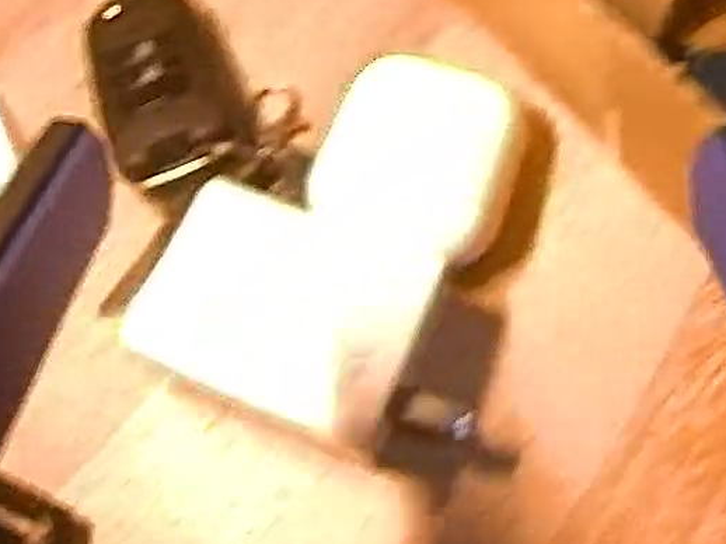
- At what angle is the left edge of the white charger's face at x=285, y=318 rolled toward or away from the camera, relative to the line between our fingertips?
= 4° away from the camera
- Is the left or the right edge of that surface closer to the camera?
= the right edge
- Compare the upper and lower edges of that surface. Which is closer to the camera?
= the lower edge
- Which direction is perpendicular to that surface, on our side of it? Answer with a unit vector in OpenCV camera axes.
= [-0.09, -0.35, -0.93]
